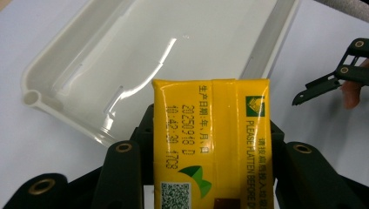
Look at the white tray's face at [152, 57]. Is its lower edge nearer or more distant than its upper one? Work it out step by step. Normal (right, down, forward): [0.09, -0.28, -0.95]
Result: nearer
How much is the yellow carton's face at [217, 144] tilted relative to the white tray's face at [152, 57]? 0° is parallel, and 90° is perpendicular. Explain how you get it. Normal (right, down, forward): [-0.02, -0.10, -0.99]
Other normal: [0.09, -0.28, -0.95]
Result: 12°
